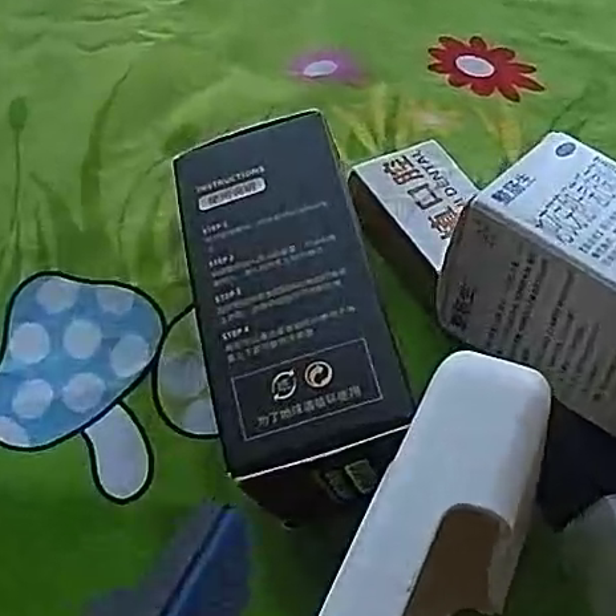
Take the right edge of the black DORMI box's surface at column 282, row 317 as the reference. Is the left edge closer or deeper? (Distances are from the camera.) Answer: deeper
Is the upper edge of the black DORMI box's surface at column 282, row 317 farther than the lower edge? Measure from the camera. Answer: yep
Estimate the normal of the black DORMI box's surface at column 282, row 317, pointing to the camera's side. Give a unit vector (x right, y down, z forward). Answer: x=-0.21, y=-0.48, z=-0.85
